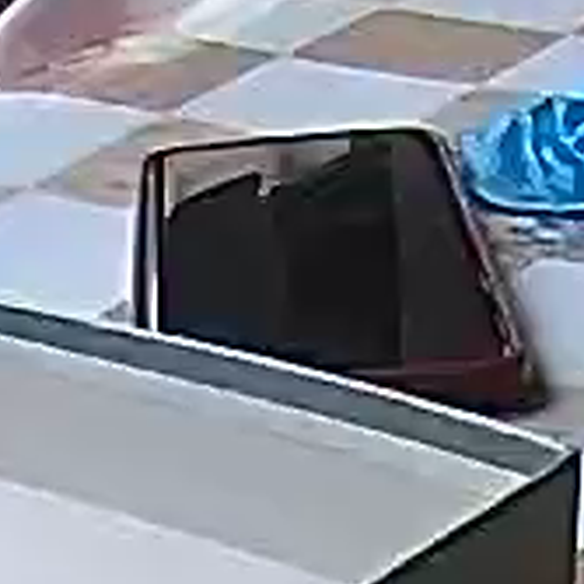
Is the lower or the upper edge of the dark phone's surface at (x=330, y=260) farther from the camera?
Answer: upper
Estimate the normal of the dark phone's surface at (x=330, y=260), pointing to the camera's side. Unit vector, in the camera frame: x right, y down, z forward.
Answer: (-0.06, -0.93, -0.37)
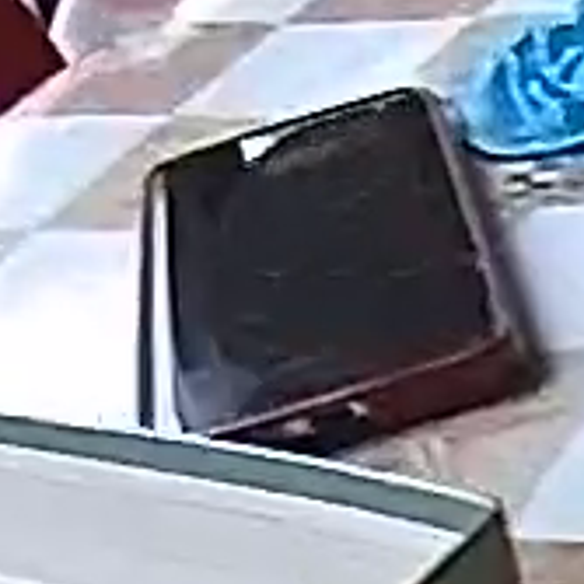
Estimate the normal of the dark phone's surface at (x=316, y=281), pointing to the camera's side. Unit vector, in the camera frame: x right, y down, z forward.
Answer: (-0.29, -0.87, -0.40)
